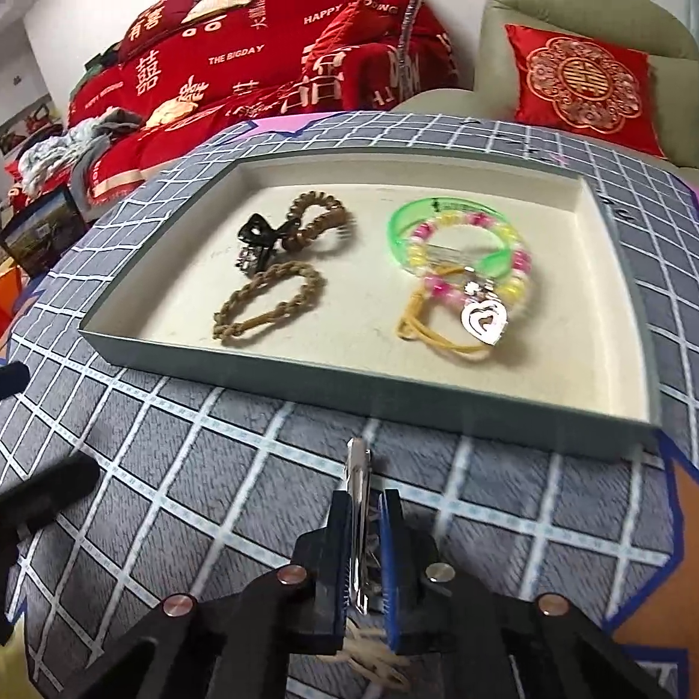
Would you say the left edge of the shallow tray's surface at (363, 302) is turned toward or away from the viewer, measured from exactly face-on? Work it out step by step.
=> Normal (right, down, forward): x=-0.14, y=-0.62, z=-0.77
Result: away
